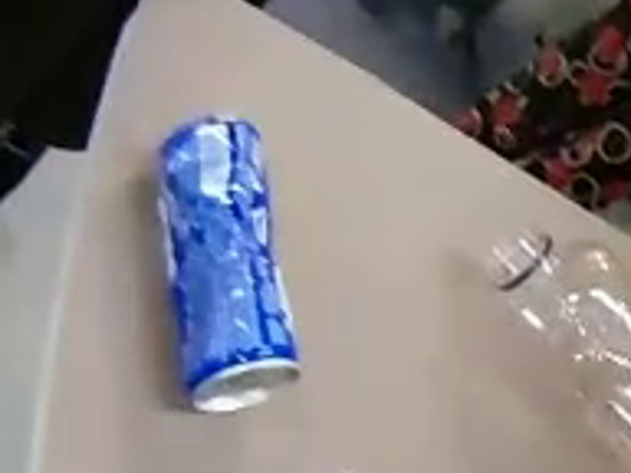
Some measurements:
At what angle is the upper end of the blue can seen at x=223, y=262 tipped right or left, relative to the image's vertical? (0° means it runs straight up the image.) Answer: left by 5°
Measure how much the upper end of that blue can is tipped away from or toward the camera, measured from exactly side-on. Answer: away by 27°
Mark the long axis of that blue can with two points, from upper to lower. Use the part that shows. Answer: x=213, y=116 and x=240, y=408
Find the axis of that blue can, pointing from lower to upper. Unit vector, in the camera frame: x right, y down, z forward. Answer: x=-0.15, y=-0.88, z=0.45
